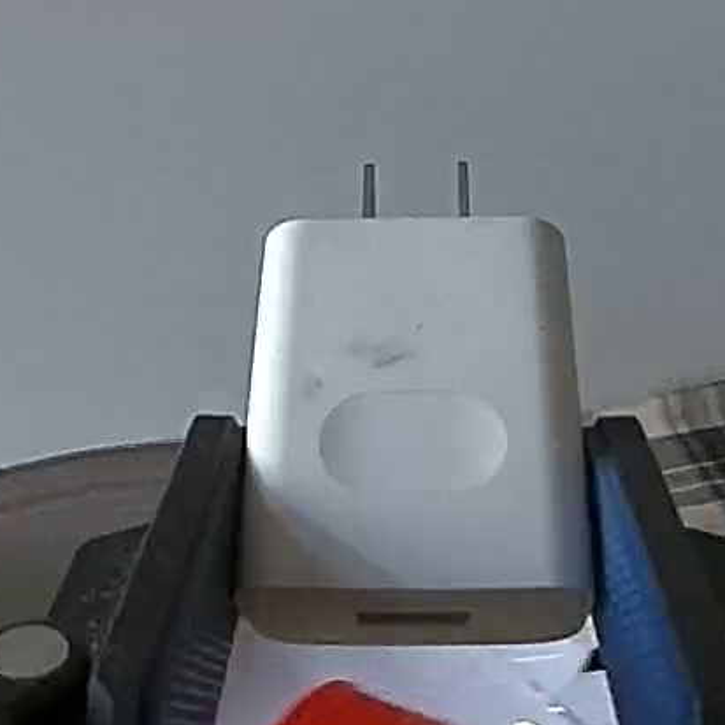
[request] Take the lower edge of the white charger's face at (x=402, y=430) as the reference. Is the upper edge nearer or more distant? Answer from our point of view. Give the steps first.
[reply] Normal (right, down, forward): [-0.04, -0.42, -0.91]
Result: More distant.
